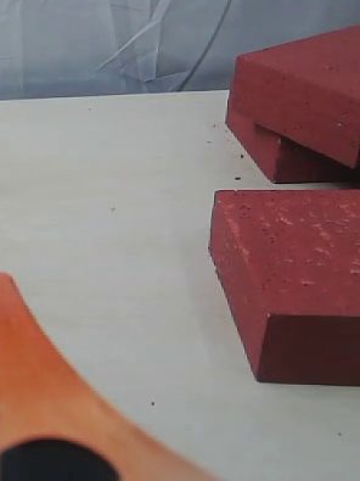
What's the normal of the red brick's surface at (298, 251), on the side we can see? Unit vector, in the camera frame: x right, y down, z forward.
(0.10, -0.80, -0.59)

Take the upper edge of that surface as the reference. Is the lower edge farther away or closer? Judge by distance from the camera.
closer

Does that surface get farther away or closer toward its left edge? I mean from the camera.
closer

